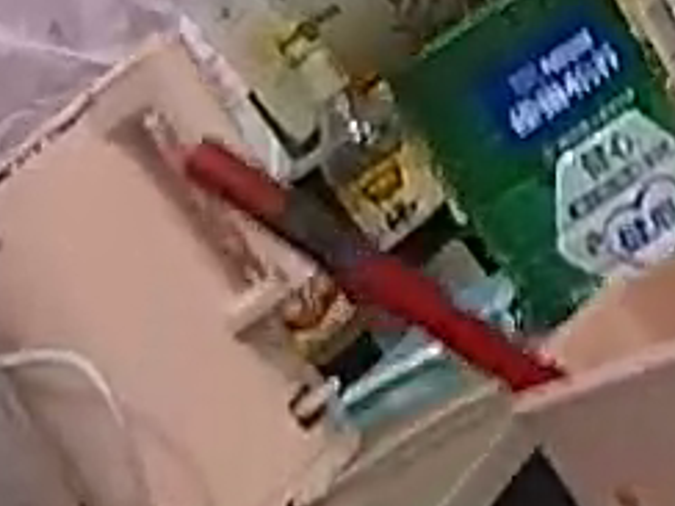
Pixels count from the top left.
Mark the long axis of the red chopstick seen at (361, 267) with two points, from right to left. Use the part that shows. (549, 391) and (176, 141)
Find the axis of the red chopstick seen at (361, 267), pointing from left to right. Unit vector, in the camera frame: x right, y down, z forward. (0.83, 0.54, 0.11)
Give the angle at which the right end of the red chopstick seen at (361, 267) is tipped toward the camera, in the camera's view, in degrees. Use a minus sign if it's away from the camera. -7
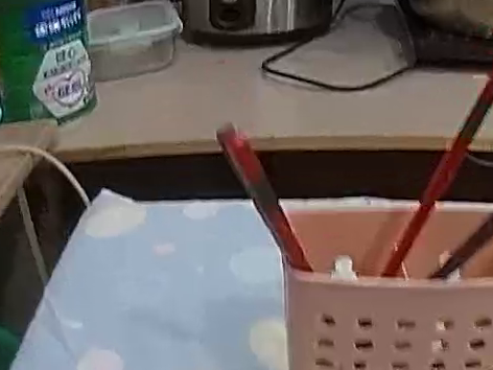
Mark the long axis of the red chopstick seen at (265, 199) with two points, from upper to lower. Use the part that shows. (225, 125) and (305, 274)
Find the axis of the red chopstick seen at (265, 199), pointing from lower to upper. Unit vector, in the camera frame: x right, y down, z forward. (-0.37, -0.65, -0.66)
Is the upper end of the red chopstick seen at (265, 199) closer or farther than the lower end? closer
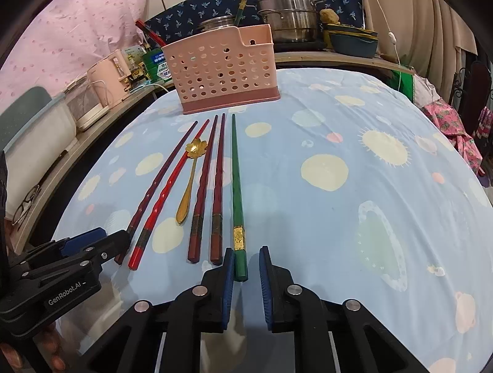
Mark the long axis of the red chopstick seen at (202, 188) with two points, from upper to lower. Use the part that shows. (216, 114) and (193, 263)
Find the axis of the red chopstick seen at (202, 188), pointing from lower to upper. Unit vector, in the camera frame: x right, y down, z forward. (-0.04, -0.70, 0.72)
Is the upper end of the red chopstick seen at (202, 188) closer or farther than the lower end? farther
